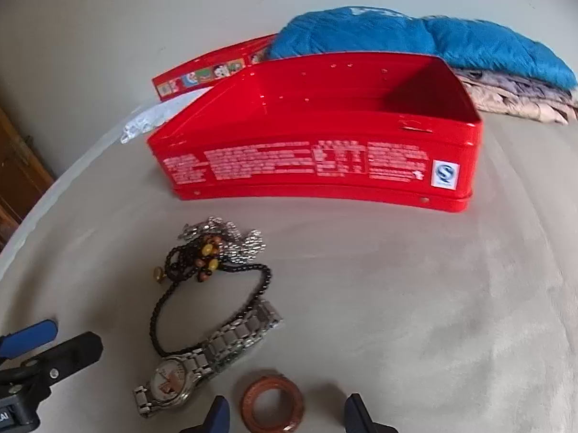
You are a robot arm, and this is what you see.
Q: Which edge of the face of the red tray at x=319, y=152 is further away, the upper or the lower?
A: The lower edge
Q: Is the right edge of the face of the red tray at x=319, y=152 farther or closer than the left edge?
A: Closer
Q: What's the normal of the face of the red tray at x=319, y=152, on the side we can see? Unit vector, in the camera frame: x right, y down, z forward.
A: [-0.30, 0.66, -0.69]
